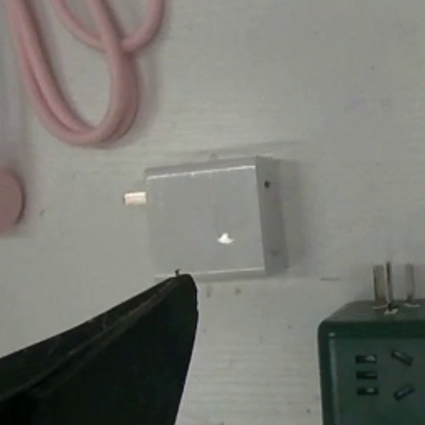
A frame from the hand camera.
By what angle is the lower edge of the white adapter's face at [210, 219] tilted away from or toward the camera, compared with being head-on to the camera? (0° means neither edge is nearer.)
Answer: 2° away
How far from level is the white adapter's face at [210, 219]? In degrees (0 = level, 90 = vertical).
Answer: 0°
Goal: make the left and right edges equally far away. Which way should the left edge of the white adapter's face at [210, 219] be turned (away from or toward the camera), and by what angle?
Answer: Turn it 25° toward the camera
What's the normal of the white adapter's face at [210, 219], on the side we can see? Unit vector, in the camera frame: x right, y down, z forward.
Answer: [-0.42, 0.03, -0.91]
